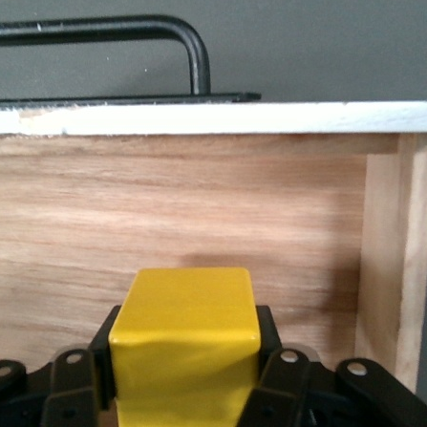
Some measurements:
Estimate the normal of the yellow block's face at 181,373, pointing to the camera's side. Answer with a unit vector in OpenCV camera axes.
[0.02, 0.28, -0.96]
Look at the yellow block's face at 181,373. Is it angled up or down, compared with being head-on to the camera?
down
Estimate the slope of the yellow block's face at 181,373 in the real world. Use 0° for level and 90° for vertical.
6°
